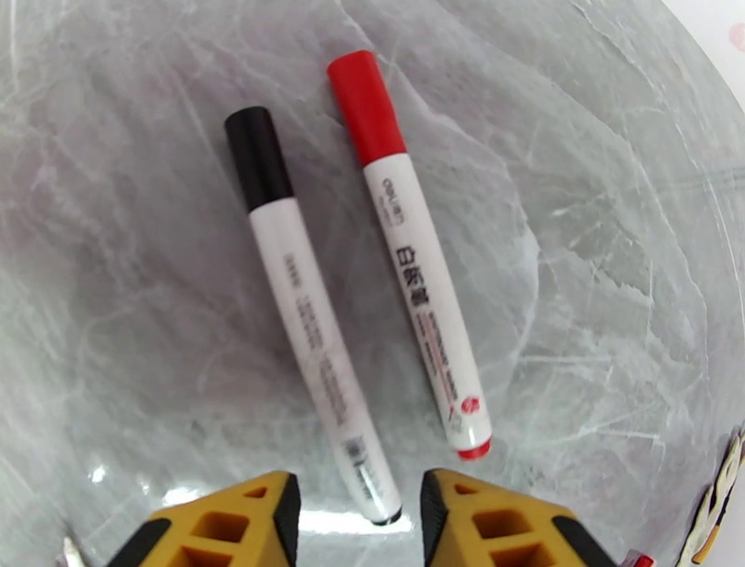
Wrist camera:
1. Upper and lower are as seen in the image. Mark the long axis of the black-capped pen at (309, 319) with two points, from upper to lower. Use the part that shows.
(245, 108) and (387, 524)
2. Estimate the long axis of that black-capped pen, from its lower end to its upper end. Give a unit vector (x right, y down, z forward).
x=-0.30, y=-0.95, z=-0.08
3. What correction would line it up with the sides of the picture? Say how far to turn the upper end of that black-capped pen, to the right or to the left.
Turn it 19 degrees right
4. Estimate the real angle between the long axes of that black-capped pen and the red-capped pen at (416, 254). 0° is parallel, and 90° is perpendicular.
1 degree
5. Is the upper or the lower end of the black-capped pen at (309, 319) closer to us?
Upper
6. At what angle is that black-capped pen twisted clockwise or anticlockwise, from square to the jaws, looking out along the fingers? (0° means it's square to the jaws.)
19 degrees anticlockwise
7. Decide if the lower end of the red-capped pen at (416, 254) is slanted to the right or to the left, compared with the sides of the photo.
Right
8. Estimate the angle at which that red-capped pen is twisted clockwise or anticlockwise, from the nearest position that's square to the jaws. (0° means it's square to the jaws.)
20 degrees anticlockwise
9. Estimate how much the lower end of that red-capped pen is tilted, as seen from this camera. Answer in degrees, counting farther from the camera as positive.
4
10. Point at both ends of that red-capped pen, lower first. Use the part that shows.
(476, 459) and (344, 55)
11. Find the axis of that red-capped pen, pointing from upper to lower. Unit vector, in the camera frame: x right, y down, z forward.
x=0.32, y=0.94, z=0.09
